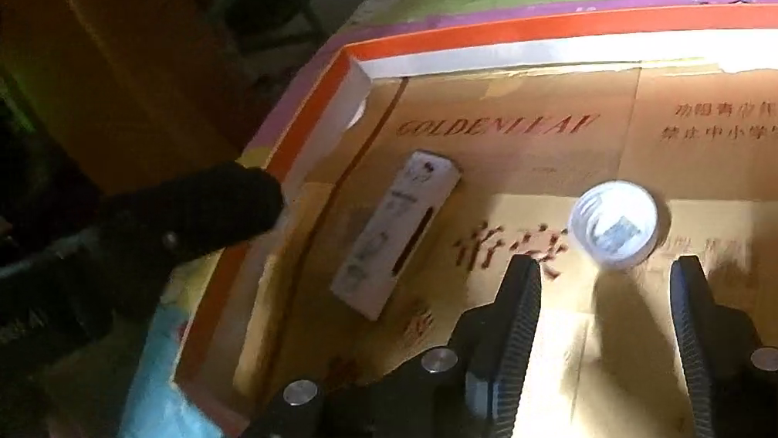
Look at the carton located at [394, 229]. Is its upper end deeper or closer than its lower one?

Deeper.

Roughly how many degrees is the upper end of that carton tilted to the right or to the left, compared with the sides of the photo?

31° right.

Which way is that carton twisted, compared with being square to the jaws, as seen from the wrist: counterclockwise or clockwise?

CW.

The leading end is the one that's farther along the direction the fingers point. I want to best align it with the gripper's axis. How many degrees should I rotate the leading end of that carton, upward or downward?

Turn it 42° down.

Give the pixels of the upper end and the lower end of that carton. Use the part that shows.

[441, 153] and [350, 307]

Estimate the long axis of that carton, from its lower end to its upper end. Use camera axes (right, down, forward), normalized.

x=0.53, y=-0.83, z=0.17

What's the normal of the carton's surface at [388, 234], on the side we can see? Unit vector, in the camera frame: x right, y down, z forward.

x=-0.53, y=-0.47, z=-0.71

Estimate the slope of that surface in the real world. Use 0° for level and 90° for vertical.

4°.

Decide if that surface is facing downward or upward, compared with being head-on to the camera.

Up.

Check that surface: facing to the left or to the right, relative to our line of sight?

Left.

